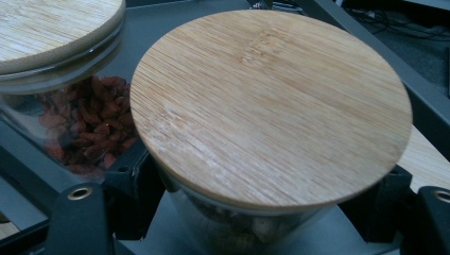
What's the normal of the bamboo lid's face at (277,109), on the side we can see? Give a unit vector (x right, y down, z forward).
[0.02, -0.56, -0.83]
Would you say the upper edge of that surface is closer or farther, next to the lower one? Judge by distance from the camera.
farther
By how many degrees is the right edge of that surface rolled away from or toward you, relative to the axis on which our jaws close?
0°
